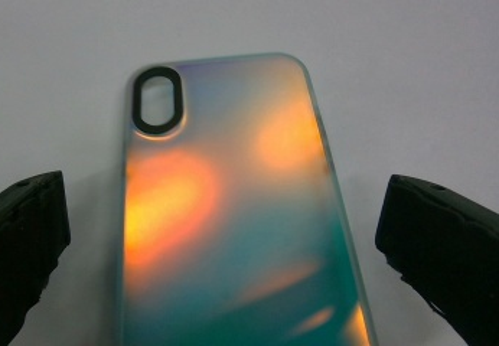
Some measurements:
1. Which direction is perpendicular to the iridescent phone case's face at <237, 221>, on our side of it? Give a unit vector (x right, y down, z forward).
x=0.12, y=-0.39, z=-0.91
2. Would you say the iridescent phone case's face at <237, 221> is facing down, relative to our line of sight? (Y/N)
N
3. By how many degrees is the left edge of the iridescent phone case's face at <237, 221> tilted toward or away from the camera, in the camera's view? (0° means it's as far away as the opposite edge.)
5° toward the camera
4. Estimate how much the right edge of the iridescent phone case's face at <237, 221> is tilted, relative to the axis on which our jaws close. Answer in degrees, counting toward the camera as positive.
3
